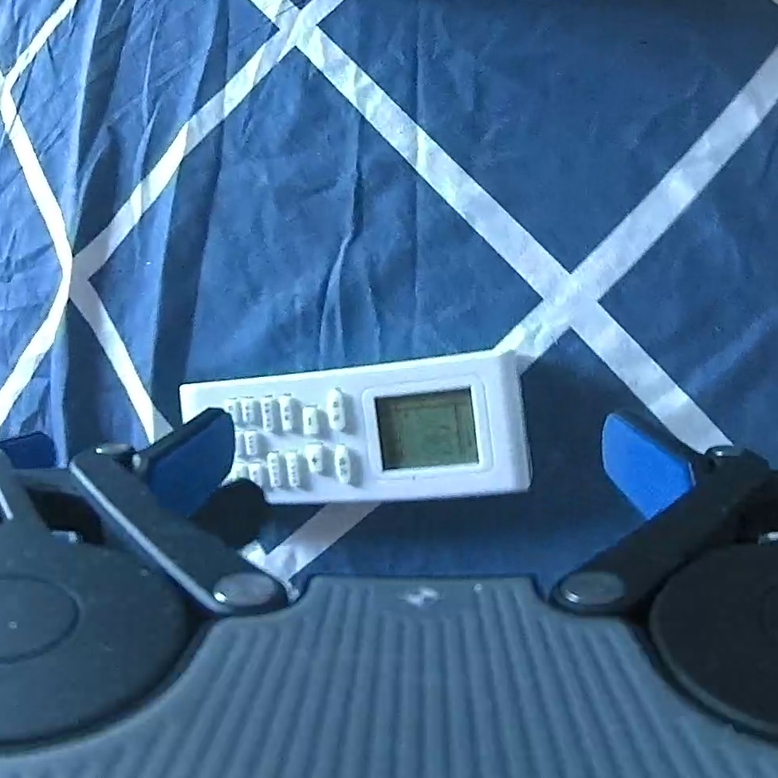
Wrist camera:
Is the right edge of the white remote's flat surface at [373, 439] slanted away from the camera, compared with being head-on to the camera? No
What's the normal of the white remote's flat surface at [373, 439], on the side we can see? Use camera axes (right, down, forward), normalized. x=-0.27, y=0.03, z=-0.96
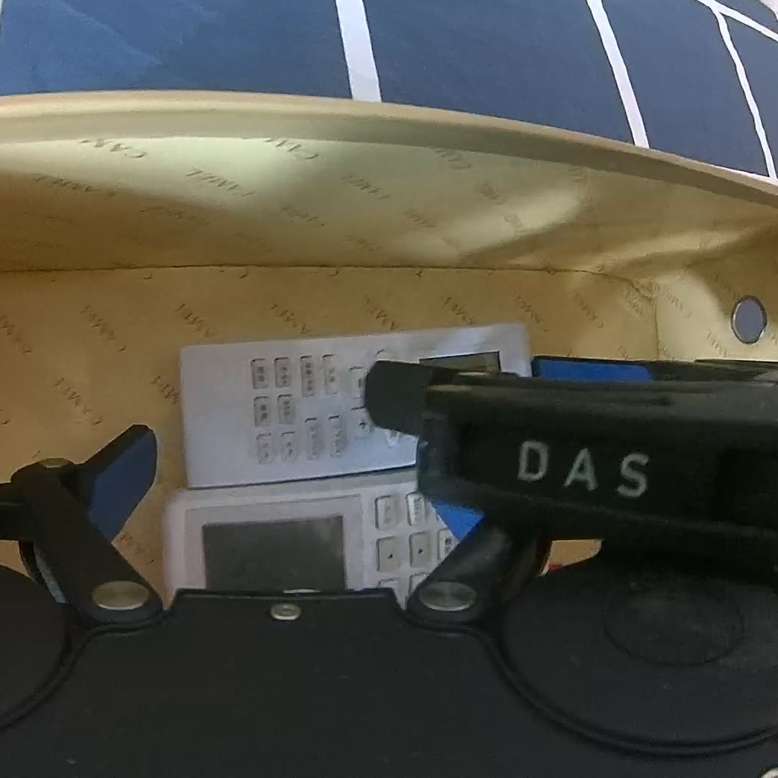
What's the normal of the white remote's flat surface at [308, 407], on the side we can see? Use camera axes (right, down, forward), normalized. x=0.34, y=-0.06, z=-0.94
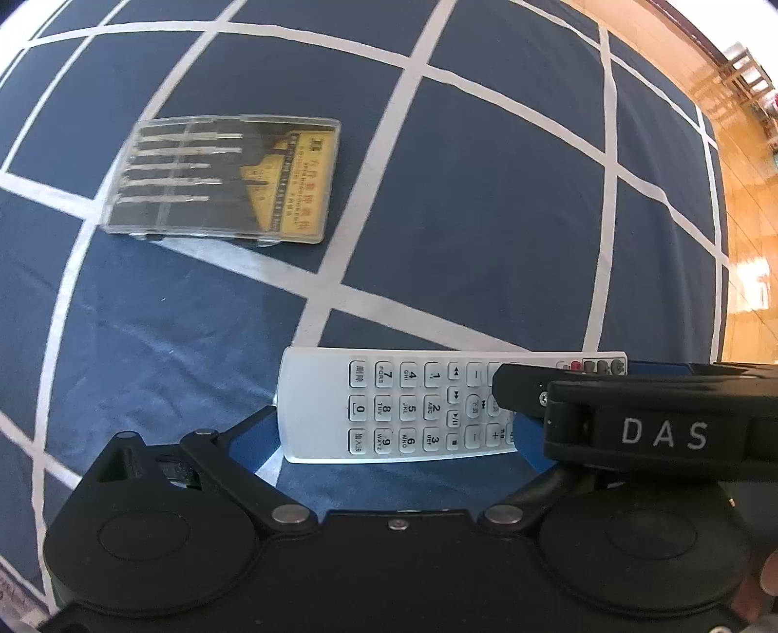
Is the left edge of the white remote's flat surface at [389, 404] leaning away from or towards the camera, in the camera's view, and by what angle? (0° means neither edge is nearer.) Towards by 8 deg
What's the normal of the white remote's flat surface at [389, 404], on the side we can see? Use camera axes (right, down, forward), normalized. x=0.13, y=-0.09, z=-0.99
